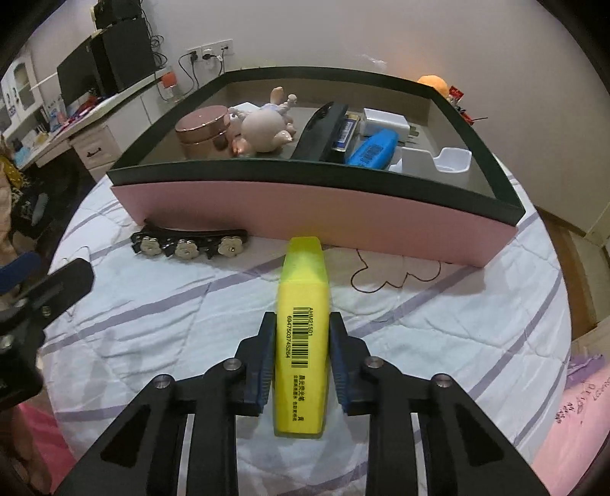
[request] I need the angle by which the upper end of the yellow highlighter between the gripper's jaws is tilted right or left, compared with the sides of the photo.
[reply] 1 degree right.
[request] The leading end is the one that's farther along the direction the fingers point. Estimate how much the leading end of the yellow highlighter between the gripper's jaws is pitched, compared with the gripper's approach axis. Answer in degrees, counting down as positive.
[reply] -49
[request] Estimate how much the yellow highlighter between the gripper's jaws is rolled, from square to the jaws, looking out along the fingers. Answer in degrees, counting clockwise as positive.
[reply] 1
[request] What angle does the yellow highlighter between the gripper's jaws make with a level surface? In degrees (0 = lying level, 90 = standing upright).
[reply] 6 degrees.
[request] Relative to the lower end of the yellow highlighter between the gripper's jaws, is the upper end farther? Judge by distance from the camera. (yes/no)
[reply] Yes.
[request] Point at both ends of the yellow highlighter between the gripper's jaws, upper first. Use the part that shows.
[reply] column 303, row 236 and column 300, row 436
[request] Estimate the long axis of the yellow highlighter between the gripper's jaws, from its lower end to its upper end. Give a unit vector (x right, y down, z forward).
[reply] x=0.01, y=-0.87, z=0.50
